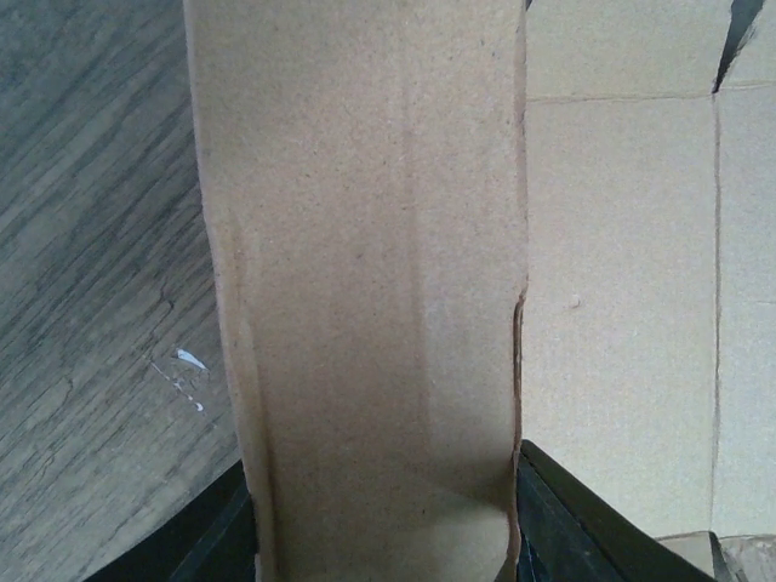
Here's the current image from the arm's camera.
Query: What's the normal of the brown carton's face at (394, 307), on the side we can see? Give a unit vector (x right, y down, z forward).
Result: (0.09, 0.16, -0.98)
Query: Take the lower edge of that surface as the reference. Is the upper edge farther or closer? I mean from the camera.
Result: Closer.
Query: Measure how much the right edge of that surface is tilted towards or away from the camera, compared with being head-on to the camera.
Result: Away from the camera by 6 degrees.
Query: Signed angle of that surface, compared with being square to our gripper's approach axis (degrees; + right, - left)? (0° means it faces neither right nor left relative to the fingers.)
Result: 6
